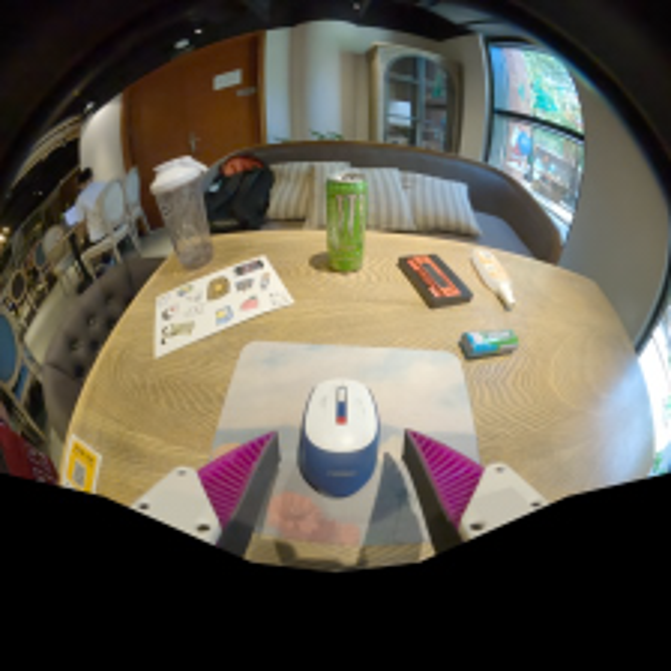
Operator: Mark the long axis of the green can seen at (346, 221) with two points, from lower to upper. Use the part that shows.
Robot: (345, 270) and (347, 172)
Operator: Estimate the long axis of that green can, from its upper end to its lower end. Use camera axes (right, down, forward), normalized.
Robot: x=0.00, y=0.66, z=0.75
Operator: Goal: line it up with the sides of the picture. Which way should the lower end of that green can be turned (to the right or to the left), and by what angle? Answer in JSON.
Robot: {"turn": "right", "degrees": 1}
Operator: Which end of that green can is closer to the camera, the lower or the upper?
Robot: the upper end
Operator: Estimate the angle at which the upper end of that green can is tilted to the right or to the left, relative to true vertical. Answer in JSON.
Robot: {"direction": "none", "degrees": 0}
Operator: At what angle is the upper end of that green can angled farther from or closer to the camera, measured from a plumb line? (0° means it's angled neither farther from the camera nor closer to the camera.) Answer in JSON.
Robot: {"direction": "closer", "degrees": 1}
